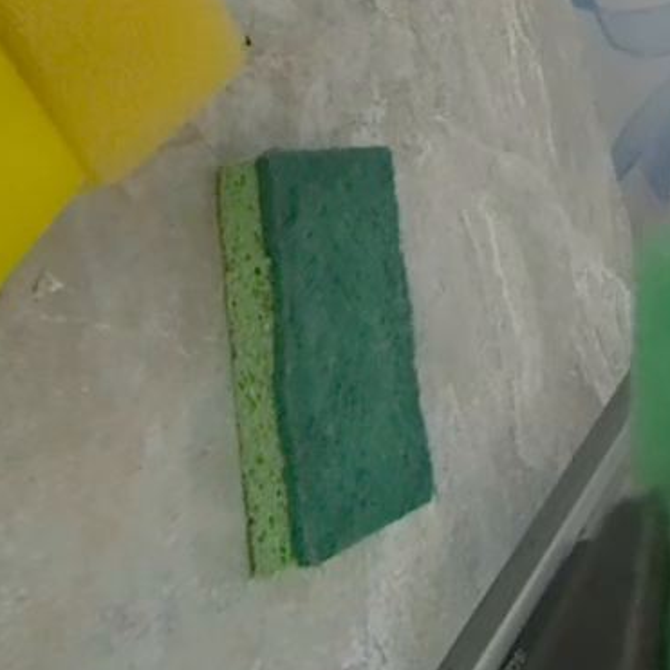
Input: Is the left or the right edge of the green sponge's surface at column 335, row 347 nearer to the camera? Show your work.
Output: Normal (right, down, forward): (0.80, -0.13, -0.58)
Result: The left edge.
